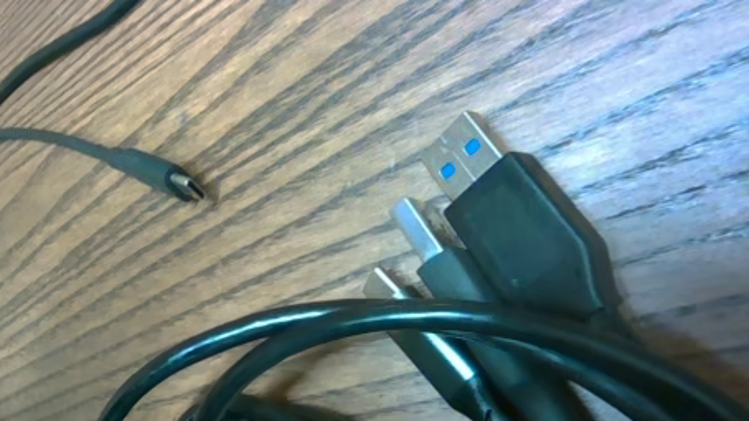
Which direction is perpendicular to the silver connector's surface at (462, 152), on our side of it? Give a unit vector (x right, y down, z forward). (-0.42, -0.16, -0.89)
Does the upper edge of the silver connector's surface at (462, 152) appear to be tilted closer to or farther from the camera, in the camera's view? Farther from the camera.
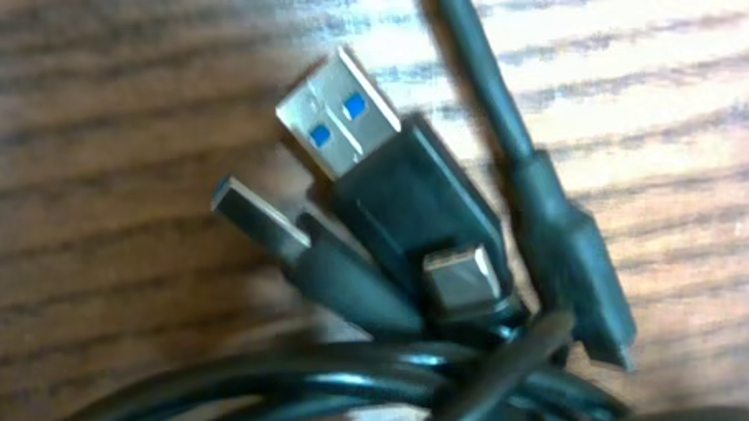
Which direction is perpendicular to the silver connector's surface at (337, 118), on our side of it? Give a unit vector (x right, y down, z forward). (0.13, 0.09, -0.99)
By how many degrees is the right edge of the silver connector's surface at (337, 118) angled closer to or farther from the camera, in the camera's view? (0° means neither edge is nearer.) Farther from the camera by 4 degrees.
